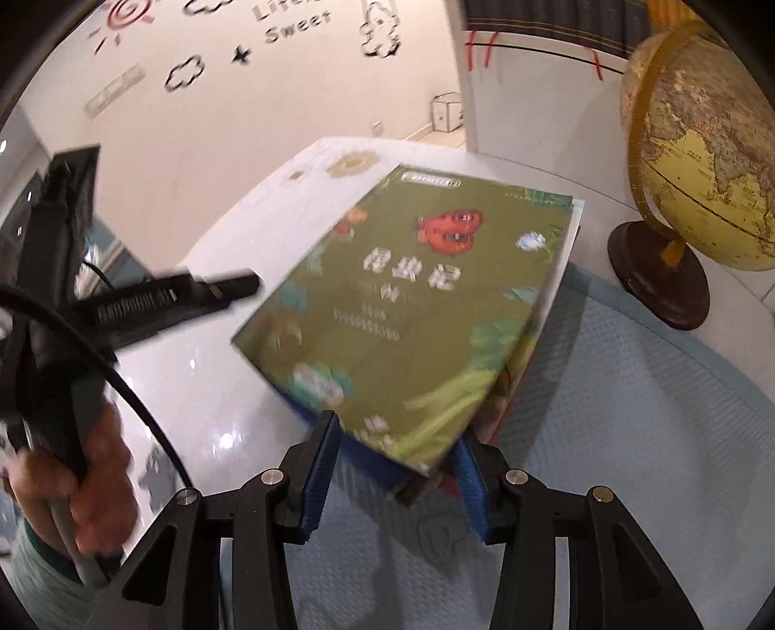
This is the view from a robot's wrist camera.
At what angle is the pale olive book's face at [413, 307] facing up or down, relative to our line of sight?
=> 38 deg up
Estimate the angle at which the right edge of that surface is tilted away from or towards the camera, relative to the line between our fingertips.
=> 15 deg towards the camera
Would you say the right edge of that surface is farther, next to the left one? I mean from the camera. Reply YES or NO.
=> NO
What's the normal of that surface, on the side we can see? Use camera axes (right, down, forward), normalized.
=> [-0.26, -0.58, -0.77]
